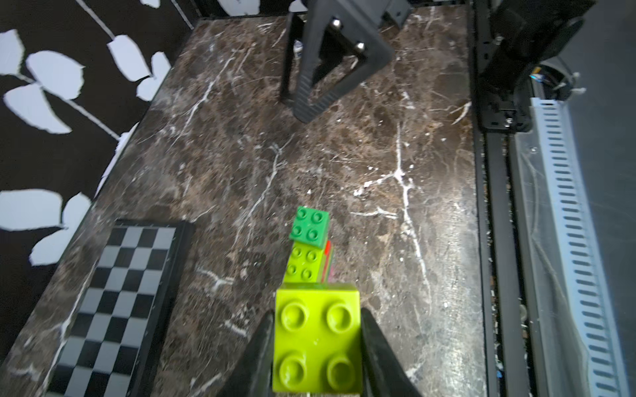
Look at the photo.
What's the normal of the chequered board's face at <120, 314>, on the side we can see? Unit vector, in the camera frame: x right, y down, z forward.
[-0.15, -0.38, -0.91]

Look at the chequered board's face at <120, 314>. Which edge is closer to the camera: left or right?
right

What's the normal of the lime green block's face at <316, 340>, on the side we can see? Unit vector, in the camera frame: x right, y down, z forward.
[0.00, -0.21, -0.98]

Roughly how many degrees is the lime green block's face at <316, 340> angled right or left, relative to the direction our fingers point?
1° left

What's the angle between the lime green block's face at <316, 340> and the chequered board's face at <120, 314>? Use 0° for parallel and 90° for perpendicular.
14°

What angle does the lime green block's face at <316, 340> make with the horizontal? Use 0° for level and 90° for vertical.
14°

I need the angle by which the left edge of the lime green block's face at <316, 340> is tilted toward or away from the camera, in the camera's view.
0°

